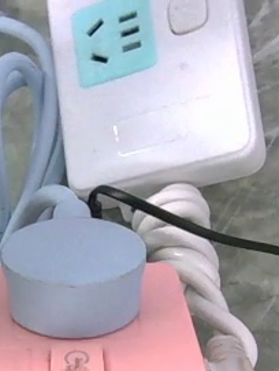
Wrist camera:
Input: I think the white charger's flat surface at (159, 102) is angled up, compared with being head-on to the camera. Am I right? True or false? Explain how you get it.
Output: Normal (right, down, forward): (-0.35, -0.25, -0.90)
Result: True.
